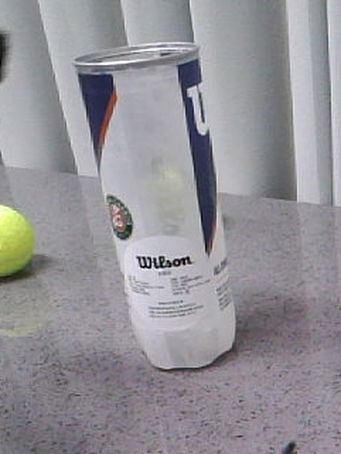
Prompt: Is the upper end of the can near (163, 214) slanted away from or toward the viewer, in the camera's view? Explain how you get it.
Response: Ends: upper (129, 46); lower (193, 368)
Axis, lower to upper (right, down, forward): (-0.16, -0.90, -0.41)
Result: toward

